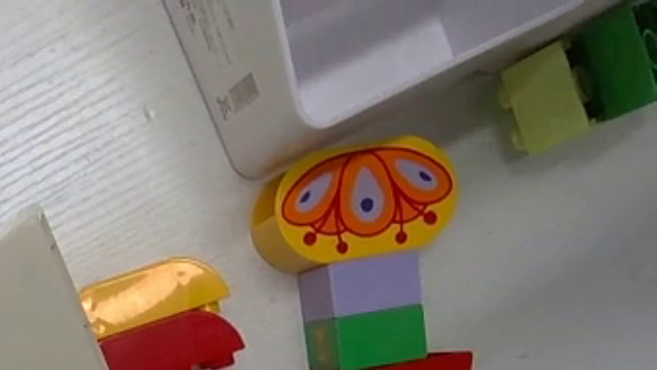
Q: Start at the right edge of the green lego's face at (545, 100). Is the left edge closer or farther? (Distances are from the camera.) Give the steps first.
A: Normal (right, down, forward): [-0.53, 0.17, -0.83]
Result: farther
